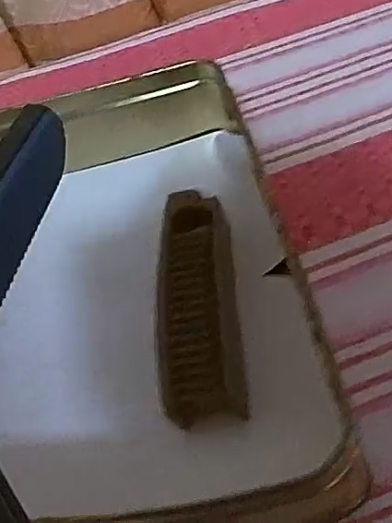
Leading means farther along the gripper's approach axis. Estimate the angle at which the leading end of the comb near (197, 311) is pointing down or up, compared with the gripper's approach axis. Up by 5°
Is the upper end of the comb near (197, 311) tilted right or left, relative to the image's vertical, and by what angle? Left by 3°
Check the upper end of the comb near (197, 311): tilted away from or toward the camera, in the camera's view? Away
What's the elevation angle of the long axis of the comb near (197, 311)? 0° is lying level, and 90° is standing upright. 1°
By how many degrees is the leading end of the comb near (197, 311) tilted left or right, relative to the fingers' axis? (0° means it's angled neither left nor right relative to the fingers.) Left by 5°
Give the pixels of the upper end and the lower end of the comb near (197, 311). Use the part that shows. (193, 190) and (203, 429)
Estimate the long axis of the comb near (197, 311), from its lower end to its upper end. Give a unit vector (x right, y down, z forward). x=-0.02, y=-0.77, z=0.63
